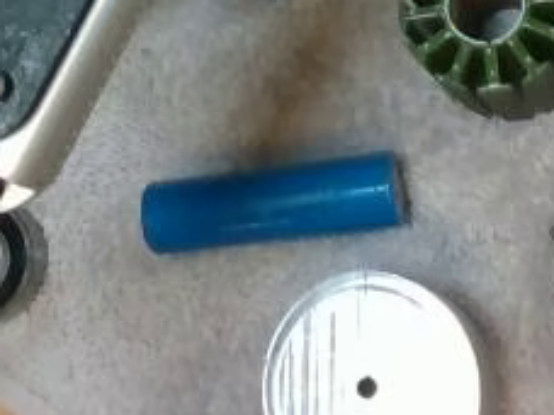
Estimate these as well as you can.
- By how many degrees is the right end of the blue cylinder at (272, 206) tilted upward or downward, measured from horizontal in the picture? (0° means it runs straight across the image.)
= up by 7°
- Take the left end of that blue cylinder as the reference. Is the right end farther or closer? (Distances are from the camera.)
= closer
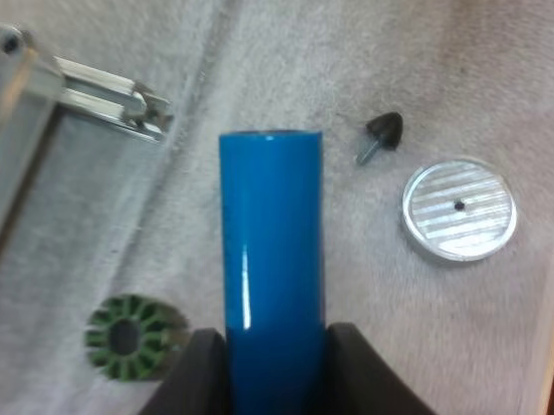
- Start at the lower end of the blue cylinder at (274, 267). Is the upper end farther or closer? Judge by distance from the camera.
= closer
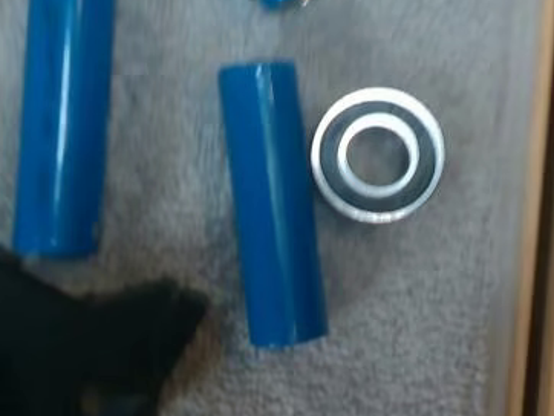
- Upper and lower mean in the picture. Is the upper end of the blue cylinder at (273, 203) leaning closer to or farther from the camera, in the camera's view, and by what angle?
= 0°
